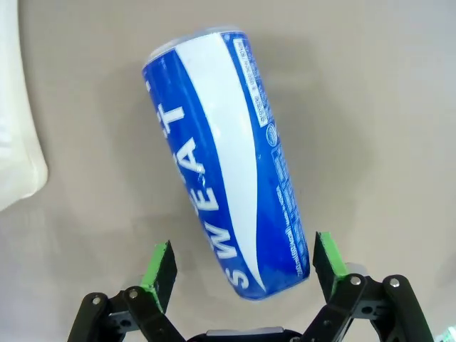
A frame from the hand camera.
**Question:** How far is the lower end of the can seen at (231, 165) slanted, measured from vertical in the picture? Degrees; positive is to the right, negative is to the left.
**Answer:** 19

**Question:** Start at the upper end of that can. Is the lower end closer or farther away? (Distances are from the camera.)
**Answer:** Farther away

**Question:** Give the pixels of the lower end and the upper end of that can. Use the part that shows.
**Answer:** (275, 295) and (187, 35)

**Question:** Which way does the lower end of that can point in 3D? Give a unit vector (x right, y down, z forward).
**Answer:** x=0.31, y=0.91, z=0.29

